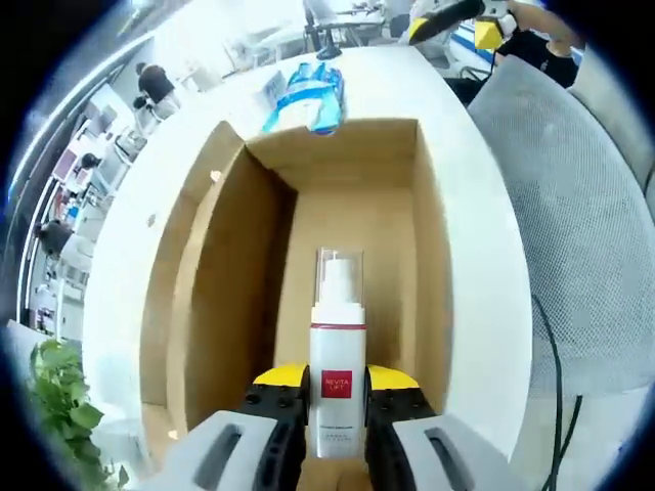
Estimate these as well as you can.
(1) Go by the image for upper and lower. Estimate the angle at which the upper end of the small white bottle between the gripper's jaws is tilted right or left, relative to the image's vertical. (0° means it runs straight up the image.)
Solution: 0 degrees
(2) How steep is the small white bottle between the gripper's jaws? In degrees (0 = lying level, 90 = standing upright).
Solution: 2 degrees
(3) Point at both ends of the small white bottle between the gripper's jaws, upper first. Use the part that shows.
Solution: x=337, y=249 and x=336, y=458
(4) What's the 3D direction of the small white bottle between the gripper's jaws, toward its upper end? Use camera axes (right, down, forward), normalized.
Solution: [0.02, -0.90, 0.44]
